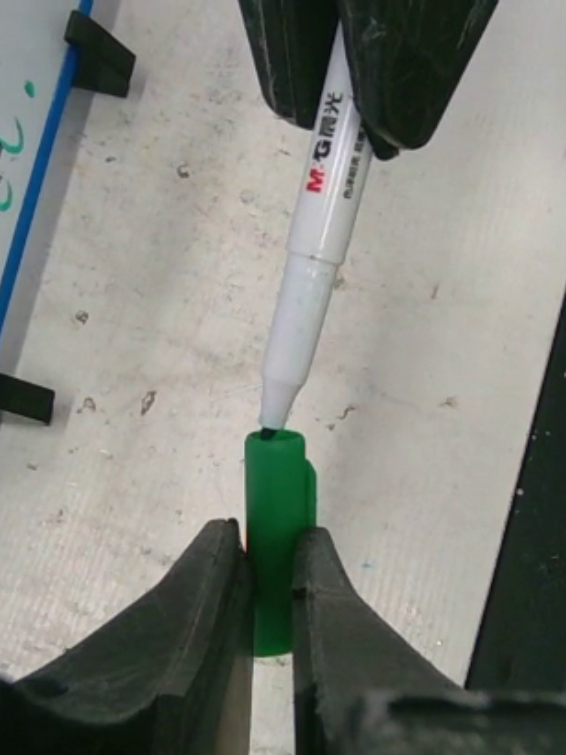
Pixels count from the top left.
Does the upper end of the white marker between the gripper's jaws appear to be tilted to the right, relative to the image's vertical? yes
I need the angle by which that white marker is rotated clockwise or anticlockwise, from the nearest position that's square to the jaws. clockwise by 15 deg
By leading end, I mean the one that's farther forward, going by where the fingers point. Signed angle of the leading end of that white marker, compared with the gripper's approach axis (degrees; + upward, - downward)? 58
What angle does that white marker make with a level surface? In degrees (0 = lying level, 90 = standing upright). 30 deg
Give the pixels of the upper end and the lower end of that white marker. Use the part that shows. 363,38 and 273,430
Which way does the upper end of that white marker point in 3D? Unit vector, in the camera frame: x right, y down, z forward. (0.22, -0.95, -0.24)
